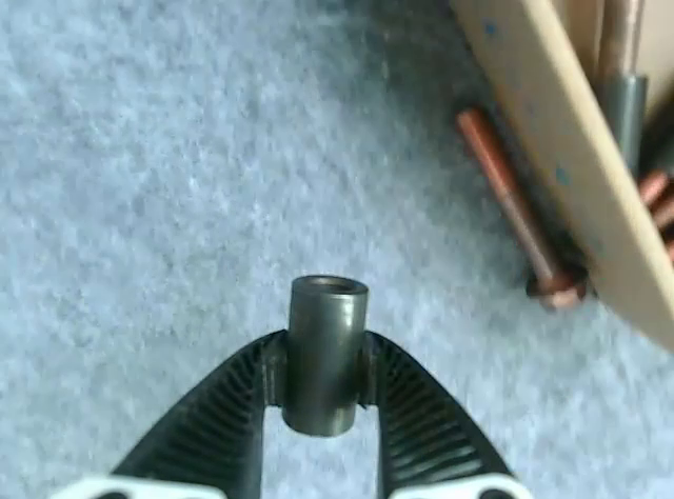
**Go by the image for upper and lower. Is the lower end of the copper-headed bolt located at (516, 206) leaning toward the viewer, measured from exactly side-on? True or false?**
false

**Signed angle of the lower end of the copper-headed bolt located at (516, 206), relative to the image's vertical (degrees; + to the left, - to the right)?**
-27

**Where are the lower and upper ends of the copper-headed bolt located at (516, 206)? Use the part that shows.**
(567, 307) and (467, 108)

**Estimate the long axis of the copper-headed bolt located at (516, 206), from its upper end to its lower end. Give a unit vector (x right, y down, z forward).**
(0.52, 0.82, 0.23)

